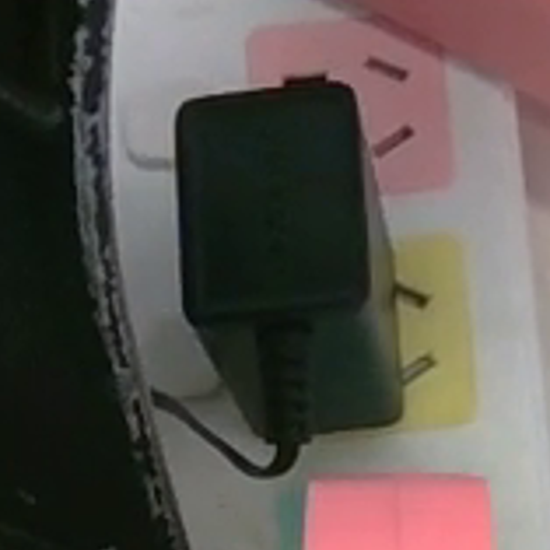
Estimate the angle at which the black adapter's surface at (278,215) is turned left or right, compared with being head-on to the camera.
left by 6 deg
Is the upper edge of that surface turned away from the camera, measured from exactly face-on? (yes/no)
yes
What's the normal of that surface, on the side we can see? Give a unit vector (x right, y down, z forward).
x=-0.09, y=-0.38, z=-0.92
